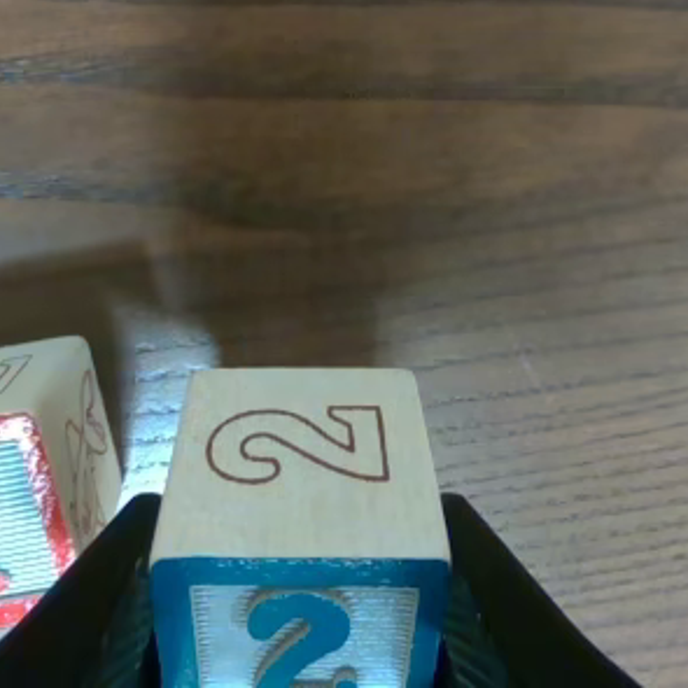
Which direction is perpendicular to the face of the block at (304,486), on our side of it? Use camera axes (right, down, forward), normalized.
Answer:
x=0.01, y=-0.83, z=-0.56
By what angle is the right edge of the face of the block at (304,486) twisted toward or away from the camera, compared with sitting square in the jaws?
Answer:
2° toward
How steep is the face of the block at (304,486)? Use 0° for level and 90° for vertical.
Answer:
74°
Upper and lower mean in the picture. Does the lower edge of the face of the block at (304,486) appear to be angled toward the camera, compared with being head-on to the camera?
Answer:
yes
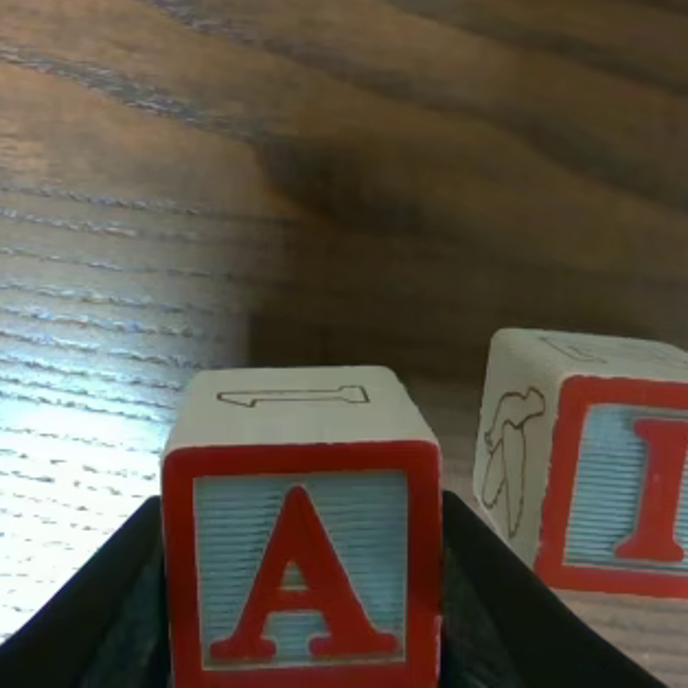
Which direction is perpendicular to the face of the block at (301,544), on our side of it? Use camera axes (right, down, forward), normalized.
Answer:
x=0.13, y=0.15, z=-0.98
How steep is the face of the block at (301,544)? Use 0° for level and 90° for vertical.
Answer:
4°
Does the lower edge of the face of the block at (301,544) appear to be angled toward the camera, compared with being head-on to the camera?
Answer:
no
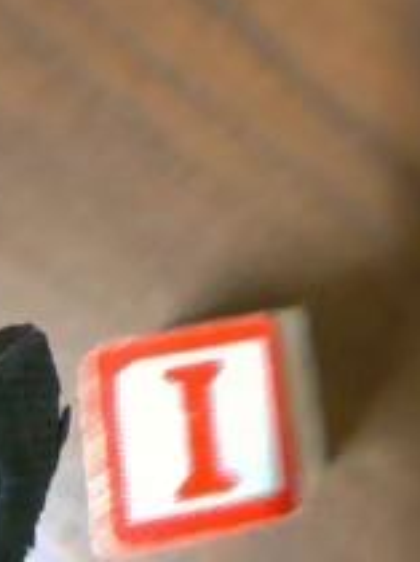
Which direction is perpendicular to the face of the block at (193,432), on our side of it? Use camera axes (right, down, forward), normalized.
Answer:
x=-0.20, y=-0.03, z=-0.98
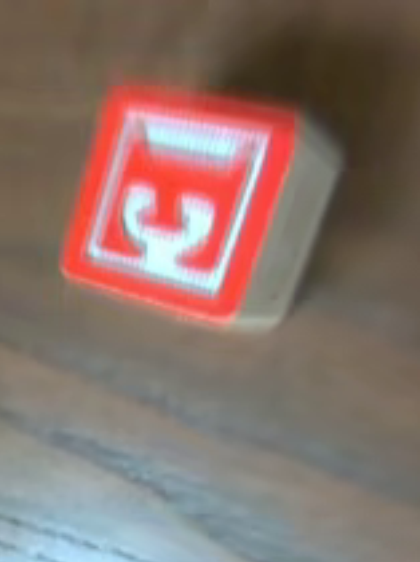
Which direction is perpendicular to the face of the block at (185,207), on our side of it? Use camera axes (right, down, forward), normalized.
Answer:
x=-0.31, y=-0.06, z=-0.95
